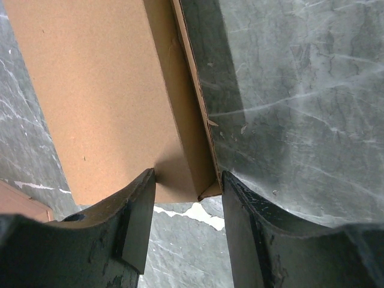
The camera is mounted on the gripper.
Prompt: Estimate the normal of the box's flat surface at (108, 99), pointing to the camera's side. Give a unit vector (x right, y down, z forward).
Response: x=-0.49, y=0.26, z=-0.84

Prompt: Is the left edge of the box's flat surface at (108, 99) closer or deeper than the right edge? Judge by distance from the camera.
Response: deeper

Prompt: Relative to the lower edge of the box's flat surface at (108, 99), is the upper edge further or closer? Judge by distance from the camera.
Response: closer

